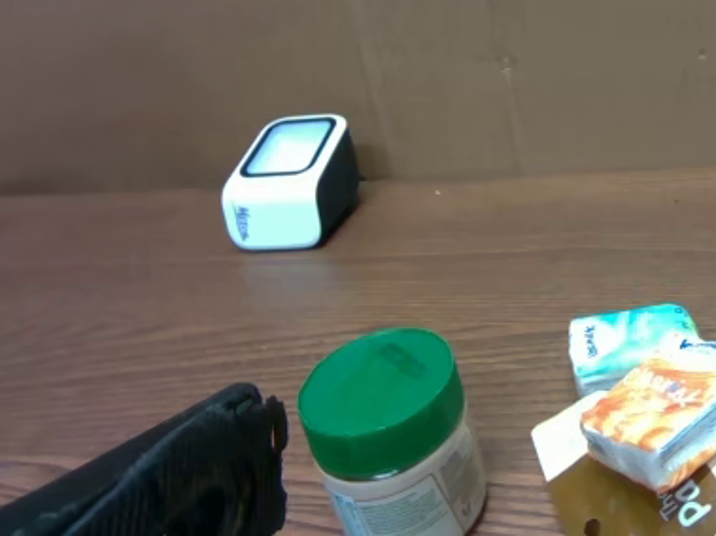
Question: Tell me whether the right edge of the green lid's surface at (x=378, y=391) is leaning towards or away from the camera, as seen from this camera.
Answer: Towards the camera

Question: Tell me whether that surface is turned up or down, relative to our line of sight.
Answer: Up

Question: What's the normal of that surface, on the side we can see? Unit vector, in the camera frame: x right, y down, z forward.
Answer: [-0.27, -0.83, -0.48]

